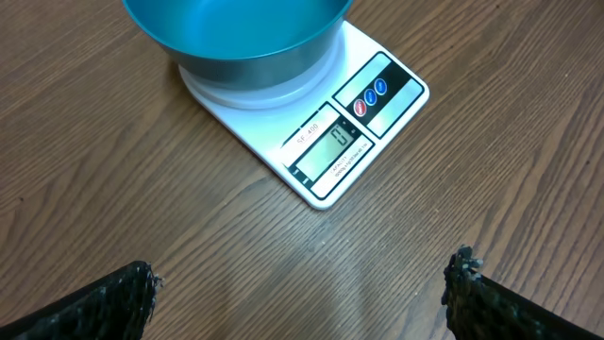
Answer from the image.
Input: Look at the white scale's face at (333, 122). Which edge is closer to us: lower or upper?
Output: lower
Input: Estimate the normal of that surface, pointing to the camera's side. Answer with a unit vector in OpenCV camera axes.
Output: (0.06, -0.25, -0.97)
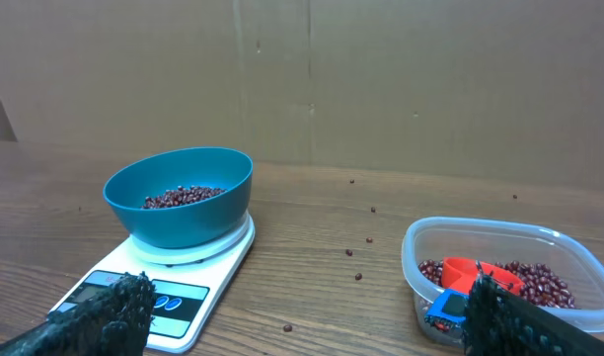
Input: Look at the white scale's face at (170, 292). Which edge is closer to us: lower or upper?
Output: lower
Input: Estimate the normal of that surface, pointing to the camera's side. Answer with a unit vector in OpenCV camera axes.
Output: (-0.06, -0.85, -0.52)
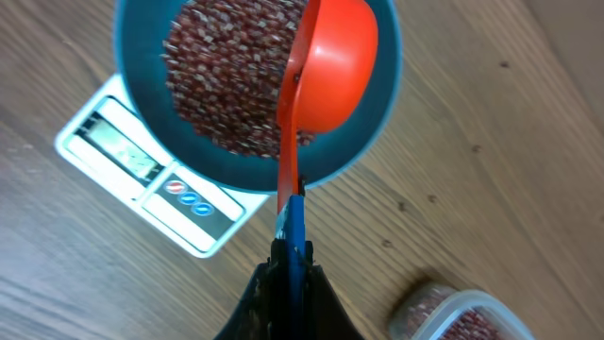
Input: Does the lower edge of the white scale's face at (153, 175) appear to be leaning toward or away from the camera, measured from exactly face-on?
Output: away
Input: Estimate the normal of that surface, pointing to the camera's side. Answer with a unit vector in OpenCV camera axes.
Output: (0.16, 0.19, -0.97)
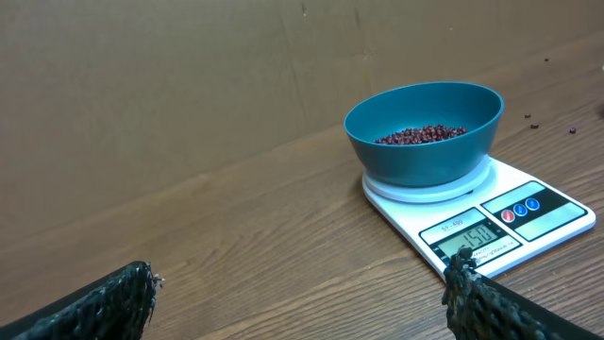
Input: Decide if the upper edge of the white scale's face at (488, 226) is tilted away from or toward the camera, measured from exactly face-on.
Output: away
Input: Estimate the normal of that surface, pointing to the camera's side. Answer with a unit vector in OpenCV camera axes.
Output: (-0.24, -0.79, -0.57)
